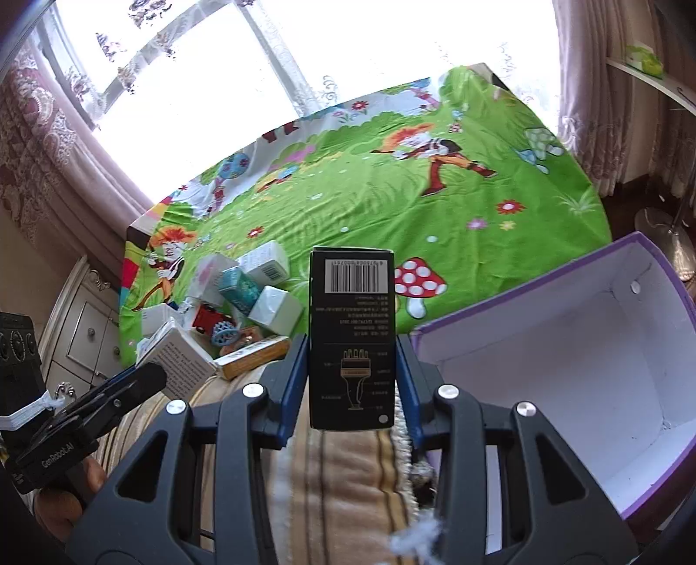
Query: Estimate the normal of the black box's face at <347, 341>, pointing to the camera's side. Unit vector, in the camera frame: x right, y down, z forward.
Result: [0.08, -0.15, -0.99]
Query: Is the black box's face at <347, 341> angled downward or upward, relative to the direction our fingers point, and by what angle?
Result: 26 degrees upward.
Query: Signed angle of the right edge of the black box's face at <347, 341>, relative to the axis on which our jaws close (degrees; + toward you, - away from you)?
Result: -5
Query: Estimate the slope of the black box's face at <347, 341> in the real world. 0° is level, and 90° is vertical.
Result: 39 degrees.
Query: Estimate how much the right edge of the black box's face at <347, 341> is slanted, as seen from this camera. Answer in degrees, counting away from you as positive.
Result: 4
